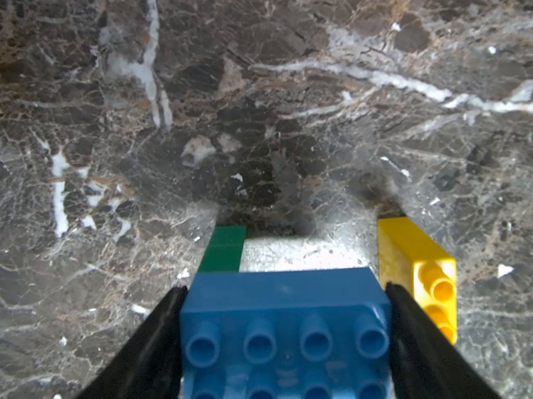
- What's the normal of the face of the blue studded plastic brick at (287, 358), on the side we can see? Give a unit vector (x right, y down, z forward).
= (-0.02, 0.25, -0.97)
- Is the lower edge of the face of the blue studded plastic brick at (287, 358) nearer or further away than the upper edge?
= Further away.
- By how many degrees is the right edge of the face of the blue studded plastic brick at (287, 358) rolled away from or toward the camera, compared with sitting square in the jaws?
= Away by 2°.
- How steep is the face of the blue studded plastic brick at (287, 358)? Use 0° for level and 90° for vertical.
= 4°.
